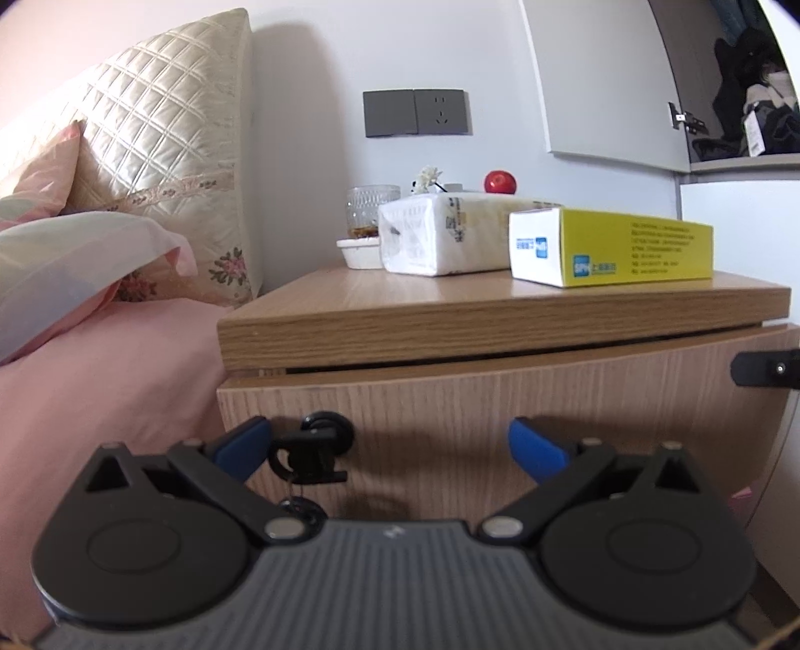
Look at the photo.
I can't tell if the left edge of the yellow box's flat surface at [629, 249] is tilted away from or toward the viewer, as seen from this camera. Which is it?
Toward
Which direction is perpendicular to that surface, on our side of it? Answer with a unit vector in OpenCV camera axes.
x=0.21, y=0.18, z=-0.96
